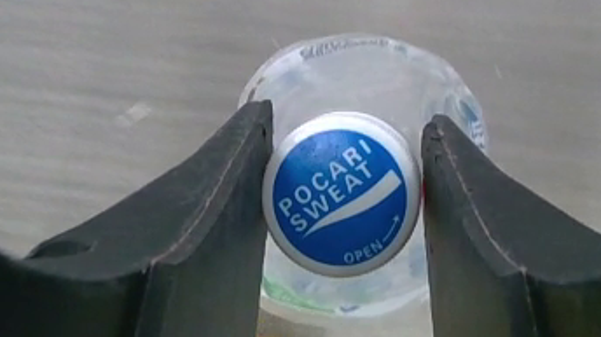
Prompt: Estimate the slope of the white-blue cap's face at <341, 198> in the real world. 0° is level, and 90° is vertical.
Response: 16°.

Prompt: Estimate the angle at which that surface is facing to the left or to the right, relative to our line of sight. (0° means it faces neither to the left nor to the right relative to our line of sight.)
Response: 3° left.

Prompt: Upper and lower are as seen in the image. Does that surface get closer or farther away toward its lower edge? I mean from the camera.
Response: Farther away.

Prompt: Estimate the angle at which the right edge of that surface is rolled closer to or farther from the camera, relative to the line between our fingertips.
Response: 2° closer.

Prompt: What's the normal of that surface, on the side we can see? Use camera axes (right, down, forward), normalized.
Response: (-0.11, 0.12, -0.99)

